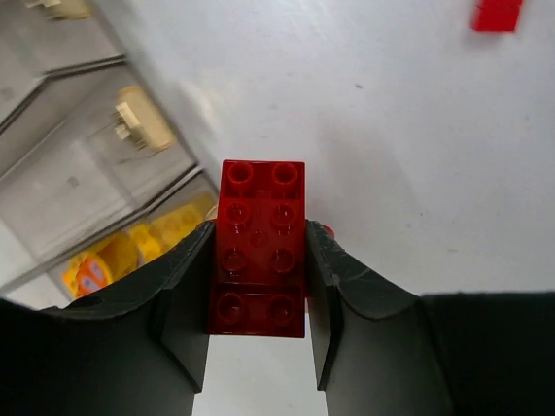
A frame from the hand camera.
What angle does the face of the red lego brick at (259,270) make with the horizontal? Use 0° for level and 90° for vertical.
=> 46 deg
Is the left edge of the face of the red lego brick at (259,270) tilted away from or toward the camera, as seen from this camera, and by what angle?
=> 3 deg away from the camera
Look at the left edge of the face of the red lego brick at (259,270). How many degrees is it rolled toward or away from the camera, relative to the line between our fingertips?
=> 1 deg away from the camera
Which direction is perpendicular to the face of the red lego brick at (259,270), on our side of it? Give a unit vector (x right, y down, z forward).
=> (-0.01, -0.26, -0.97)
